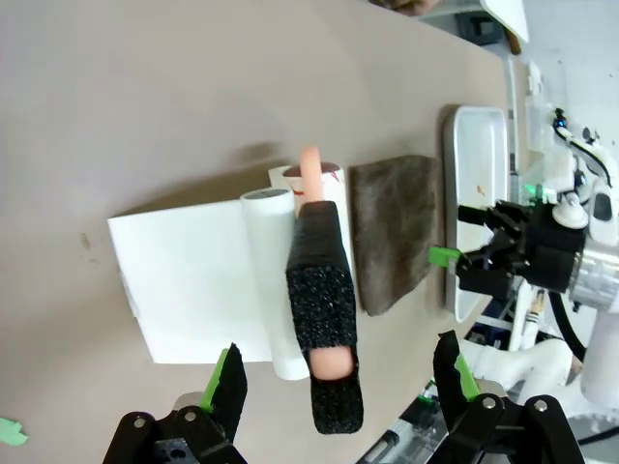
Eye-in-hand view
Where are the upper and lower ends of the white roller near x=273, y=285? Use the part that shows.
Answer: x=261, y=189 and x=287, y=381
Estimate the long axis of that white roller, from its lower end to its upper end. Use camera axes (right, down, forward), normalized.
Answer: x=-0.08, y=-0.95, z=-0.30
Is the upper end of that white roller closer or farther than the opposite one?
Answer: closer
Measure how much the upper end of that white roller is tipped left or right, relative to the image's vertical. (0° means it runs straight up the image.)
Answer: 8 deg left
